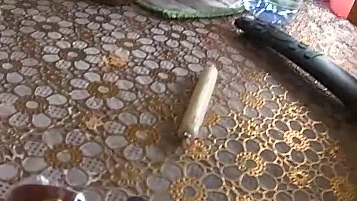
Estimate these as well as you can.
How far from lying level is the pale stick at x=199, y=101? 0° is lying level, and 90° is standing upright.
0°
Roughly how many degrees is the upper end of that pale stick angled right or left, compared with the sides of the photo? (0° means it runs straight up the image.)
19° right
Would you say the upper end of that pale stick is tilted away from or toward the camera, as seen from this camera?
away from the camera
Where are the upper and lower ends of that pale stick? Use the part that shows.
x=211, y=63 and x=186, y=139
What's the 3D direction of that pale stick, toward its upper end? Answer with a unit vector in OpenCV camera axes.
(0.23, -0.52, 0.82)
